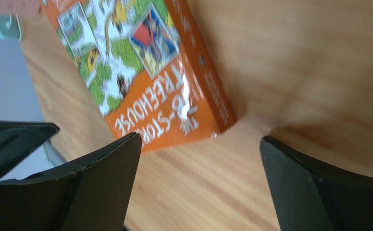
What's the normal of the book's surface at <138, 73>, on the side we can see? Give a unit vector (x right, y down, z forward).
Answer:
[-0.59, 0.32, -0.74]
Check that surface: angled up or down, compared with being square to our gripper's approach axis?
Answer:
up
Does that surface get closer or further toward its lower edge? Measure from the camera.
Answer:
further
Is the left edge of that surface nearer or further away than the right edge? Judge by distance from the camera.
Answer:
further away
